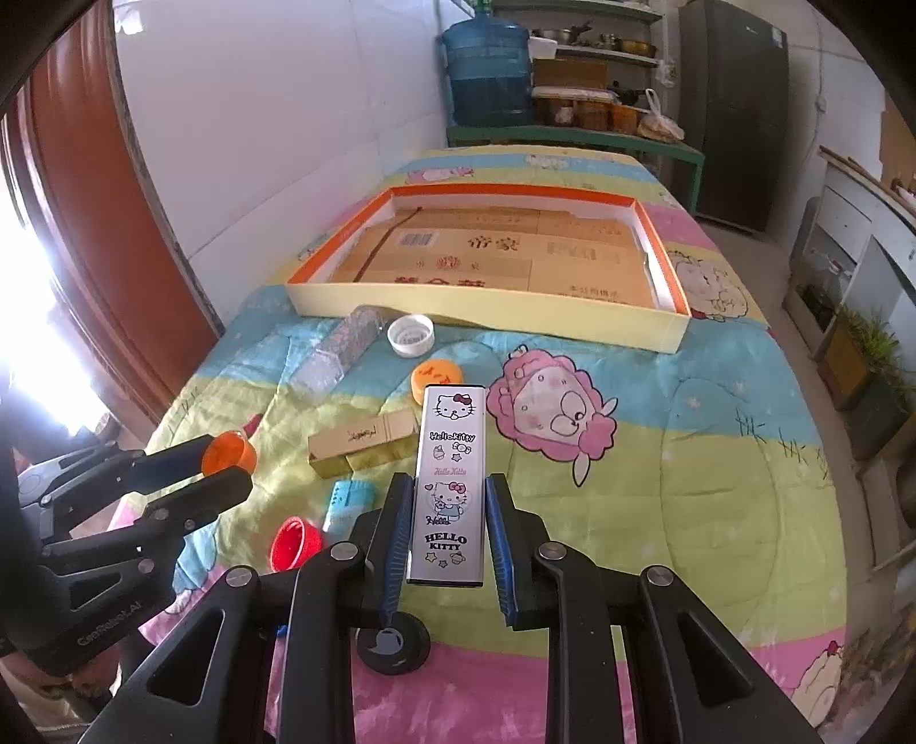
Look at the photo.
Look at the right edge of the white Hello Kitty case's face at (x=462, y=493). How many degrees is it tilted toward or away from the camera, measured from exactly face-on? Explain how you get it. Normal (right, down, forward): (-0.08, -0.60, -0.80)
Result: 4 degrees toward the camera
